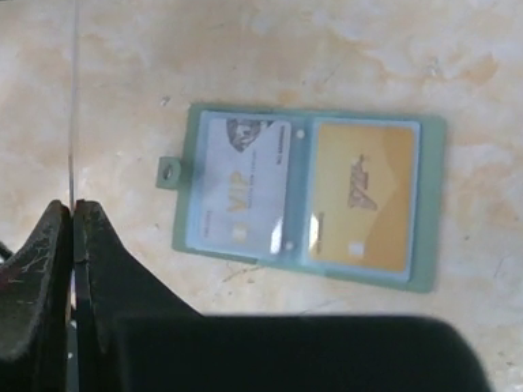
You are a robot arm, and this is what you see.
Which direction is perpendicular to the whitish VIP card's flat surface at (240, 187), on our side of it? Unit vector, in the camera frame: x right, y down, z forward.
x=-0.17, y=-0.07, z=-0.98

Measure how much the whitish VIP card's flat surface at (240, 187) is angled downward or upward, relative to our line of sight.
5° up

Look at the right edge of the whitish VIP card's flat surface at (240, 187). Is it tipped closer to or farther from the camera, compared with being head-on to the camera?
closer

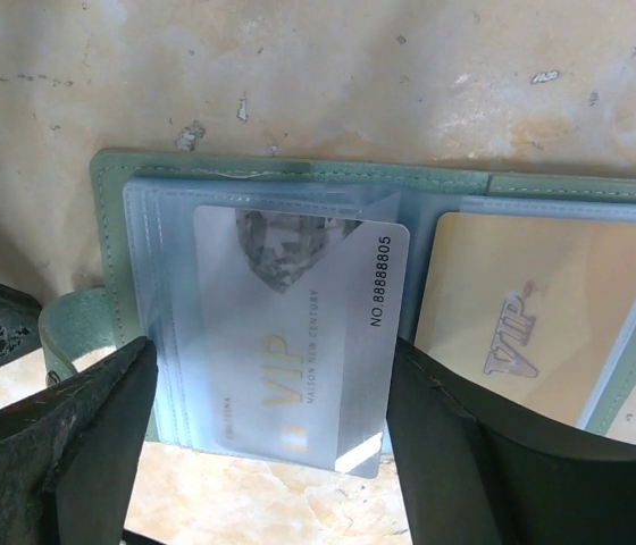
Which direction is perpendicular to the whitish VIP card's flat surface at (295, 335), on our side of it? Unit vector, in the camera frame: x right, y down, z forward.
x=-0.09, y=0.42, z=-0.90

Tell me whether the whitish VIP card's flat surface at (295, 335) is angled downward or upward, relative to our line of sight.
down

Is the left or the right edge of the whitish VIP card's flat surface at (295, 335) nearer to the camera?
right

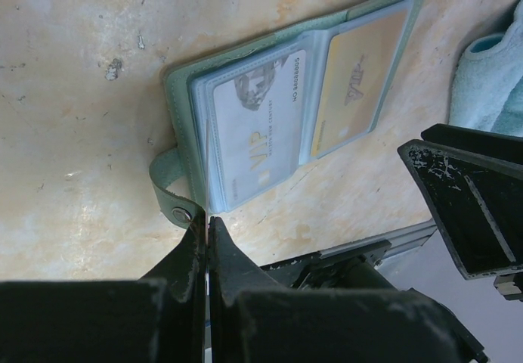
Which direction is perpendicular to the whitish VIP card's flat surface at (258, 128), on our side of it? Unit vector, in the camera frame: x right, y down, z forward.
x=0.61, y=0.55, z=-0.57

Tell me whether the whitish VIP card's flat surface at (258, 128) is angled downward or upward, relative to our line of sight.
down

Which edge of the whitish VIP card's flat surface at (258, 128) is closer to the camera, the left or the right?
left

